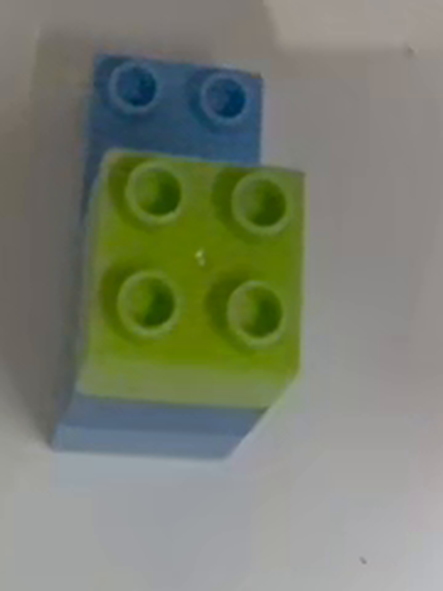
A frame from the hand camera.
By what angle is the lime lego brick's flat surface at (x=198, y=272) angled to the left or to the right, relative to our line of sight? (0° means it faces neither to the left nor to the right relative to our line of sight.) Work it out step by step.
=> Normal (right, down, forward): (0.07, -0.32, -0.95)
Result: Right by 3°.
